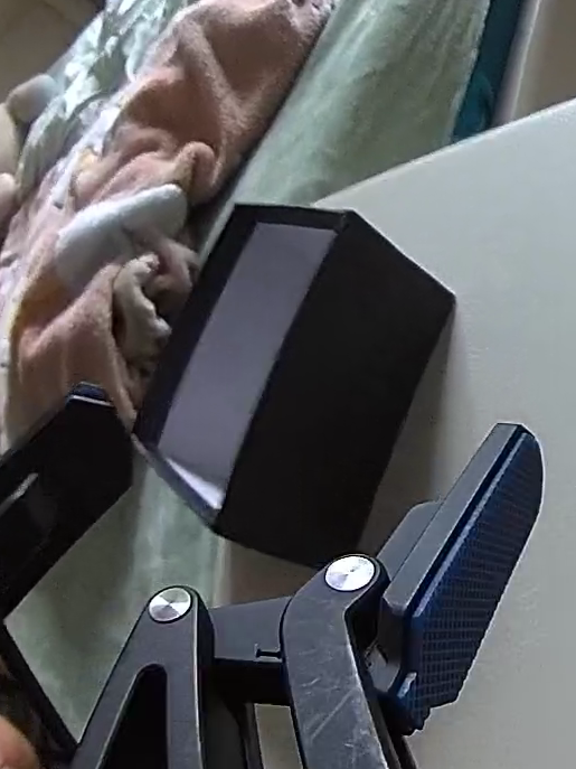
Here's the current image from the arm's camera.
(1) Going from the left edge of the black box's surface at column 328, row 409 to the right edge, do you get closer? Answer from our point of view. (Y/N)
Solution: N
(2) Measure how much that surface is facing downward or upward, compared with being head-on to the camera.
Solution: Down by 16°
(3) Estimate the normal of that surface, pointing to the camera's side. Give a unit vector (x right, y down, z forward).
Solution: x=0.48, y=0.22, z=-0.85
